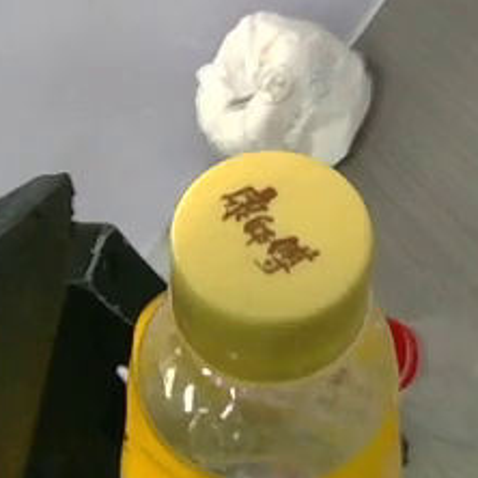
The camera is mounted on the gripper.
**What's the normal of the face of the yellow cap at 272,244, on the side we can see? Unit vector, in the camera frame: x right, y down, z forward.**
(0.01, -0.37, -0.93)

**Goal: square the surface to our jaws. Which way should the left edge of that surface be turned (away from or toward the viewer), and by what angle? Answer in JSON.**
{"turn": "away", "degrees": 4}

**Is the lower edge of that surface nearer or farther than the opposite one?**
Nearer.

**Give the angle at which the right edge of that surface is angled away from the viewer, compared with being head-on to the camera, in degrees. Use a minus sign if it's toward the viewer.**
3

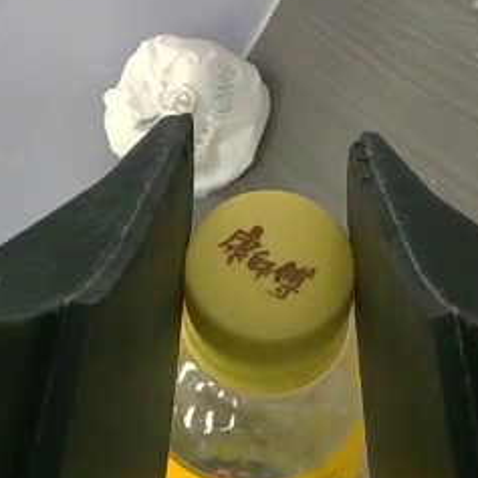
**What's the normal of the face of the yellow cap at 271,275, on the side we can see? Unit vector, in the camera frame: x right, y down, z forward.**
(-0.04, -0.49, -0.87)

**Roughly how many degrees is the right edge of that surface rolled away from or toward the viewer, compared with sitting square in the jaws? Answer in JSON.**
{"direction": "none", "degrees": 0}

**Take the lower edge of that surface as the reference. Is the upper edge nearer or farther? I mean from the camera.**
Farther.

